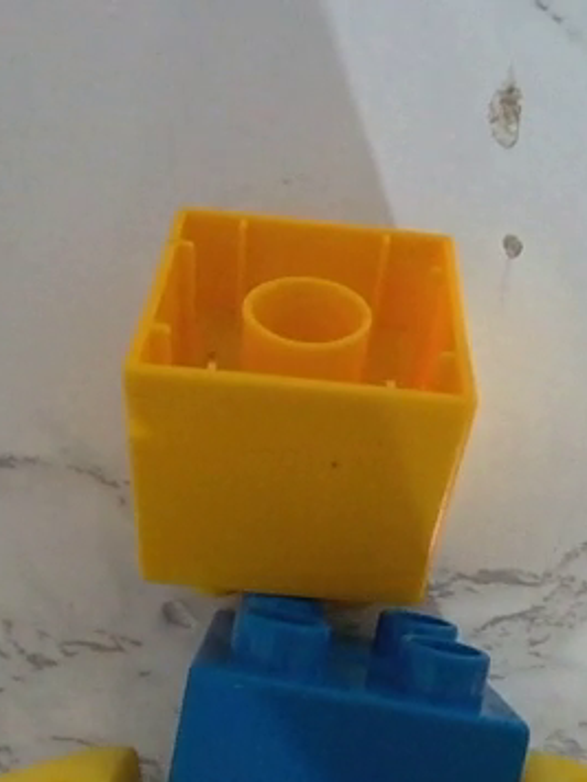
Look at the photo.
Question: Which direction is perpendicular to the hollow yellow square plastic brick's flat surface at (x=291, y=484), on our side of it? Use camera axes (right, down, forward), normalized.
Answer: [-0.07, 0.56, -0.82]

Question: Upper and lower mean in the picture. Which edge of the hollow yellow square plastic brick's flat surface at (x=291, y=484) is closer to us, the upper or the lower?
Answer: upper

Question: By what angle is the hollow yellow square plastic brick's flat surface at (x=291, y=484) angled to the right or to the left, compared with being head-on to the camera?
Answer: 5° left

